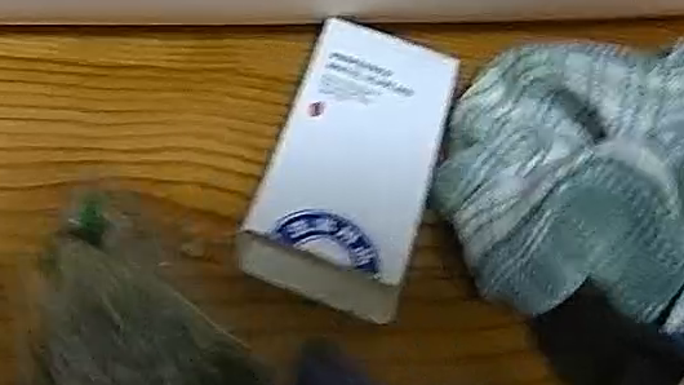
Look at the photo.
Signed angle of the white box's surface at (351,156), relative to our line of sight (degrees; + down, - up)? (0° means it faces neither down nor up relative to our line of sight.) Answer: -36
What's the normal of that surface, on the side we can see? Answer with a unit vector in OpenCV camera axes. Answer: [0.26, -0.53, -0.81]
